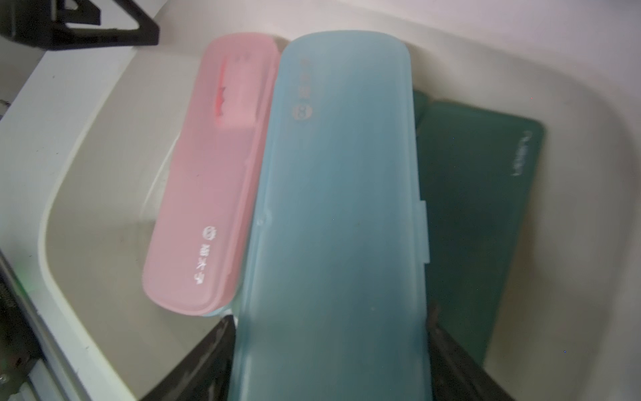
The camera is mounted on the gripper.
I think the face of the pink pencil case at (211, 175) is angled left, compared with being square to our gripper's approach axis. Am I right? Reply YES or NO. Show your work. Normal (right, down, forward): [-0.26, -0.18, -0.95]
Fingers: [0.01, -0.45, 0.89]
Result: YES
